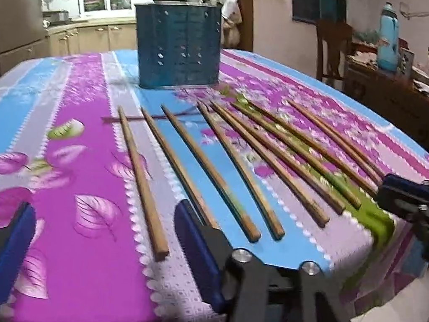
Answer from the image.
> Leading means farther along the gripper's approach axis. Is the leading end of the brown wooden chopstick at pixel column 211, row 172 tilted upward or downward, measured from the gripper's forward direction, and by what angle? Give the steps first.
Ends: upper column 161, row 105; lower column 256, row 241
Axis, lower to upper (right, down, forward): [-0.43, -0.53, 0.73]
Fingers: [-0.41, -0.35, 0.84]
Result: up by 12°
